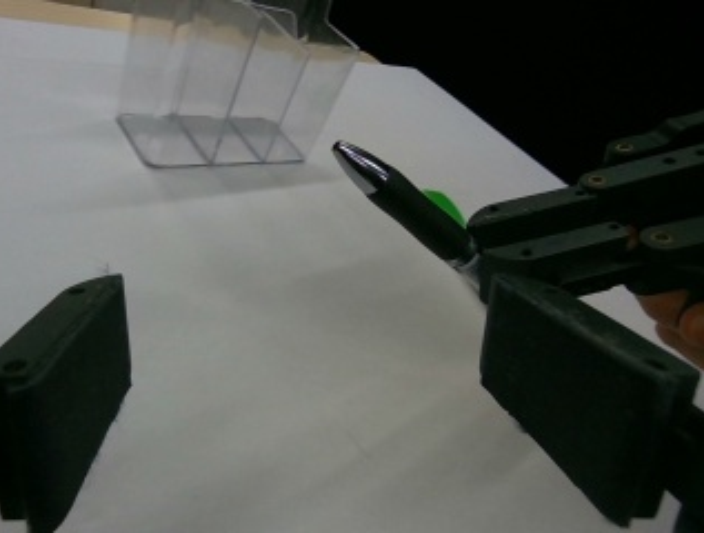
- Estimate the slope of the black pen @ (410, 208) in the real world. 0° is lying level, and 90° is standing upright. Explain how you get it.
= Ends: left (336, 143); right (488, 276)
Axis, right to left (right, down, forward): (-0.68, -0.51, -0.52)
Up: (0.45, -0.69, -0.57)
Result: 20°
